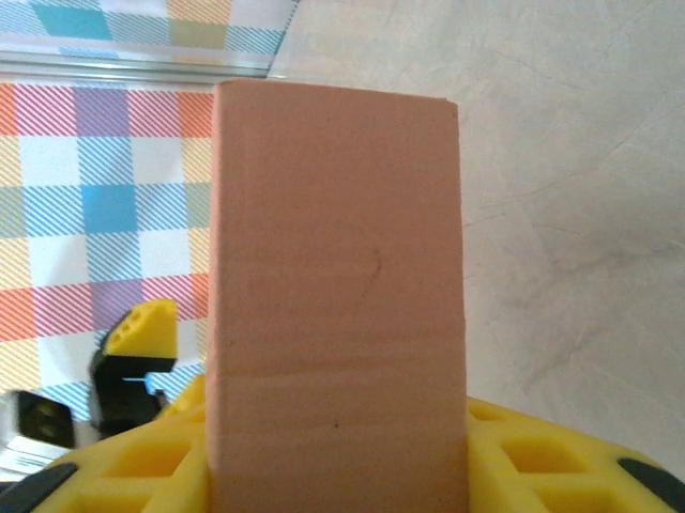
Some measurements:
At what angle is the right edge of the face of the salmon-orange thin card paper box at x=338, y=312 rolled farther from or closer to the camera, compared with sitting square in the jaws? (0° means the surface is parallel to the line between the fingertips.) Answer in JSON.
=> {"direction": "farther", "degrees": 11}
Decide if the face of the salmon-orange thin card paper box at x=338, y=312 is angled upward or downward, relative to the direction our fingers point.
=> up
